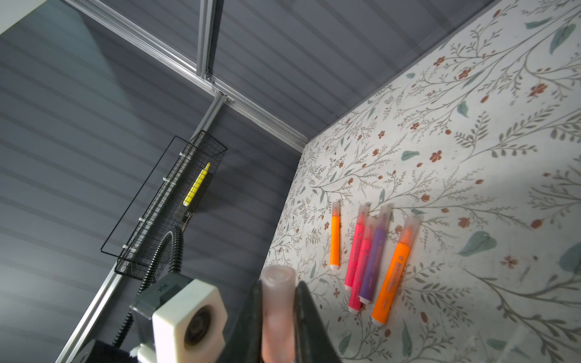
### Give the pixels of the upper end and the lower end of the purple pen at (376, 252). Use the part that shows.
(387, 205) and (364, 304)

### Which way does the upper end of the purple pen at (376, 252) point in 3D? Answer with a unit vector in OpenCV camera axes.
[0.35, -0.89, 0.28]

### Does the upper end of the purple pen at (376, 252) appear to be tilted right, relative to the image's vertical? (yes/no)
Yes

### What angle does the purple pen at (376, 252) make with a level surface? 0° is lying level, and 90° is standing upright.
1 degree

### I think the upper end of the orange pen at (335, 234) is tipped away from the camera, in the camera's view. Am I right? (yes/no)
Yes

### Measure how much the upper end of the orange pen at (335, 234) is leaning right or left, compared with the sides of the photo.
1 degree right

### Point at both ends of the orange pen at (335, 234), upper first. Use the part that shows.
(336, 201) and (334, 269)

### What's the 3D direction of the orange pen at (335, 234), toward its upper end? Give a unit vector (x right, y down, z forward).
[0.17, -0.75, 0.64]

